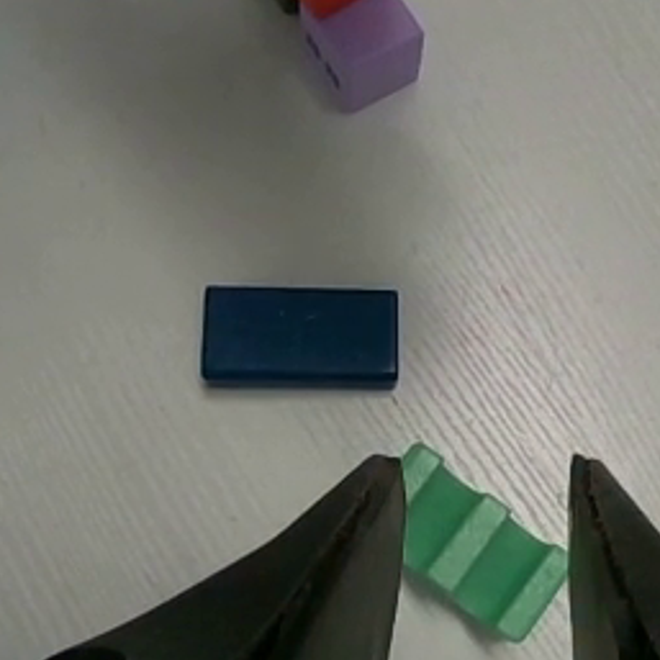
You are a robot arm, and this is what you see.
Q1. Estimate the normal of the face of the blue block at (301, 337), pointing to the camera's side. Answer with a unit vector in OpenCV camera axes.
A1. x=-0.03, y=-0.27, z=-0.96

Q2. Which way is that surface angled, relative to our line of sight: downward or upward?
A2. Up.

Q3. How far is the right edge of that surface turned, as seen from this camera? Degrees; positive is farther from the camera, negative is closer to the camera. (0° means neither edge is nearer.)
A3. -4

